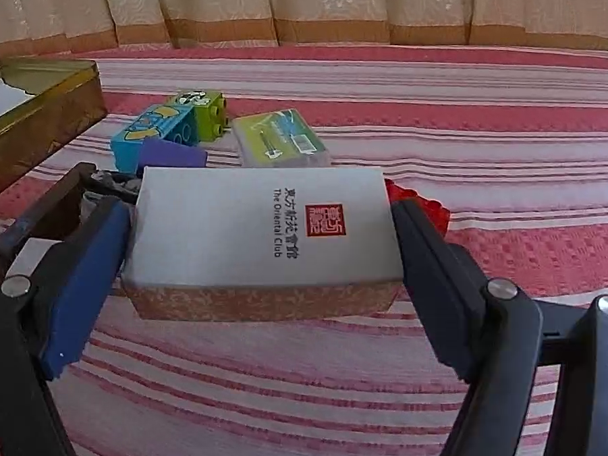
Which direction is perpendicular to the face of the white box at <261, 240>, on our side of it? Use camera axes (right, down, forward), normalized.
x=0.10, y=-0.53, z=-0.84
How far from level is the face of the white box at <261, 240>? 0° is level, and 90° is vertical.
18°.
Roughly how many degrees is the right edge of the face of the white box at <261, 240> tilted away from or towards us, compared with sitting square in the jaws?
Away from us by 1°.
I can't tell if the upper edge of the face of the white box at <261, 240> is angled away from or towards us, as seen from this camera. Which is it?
Away from us.
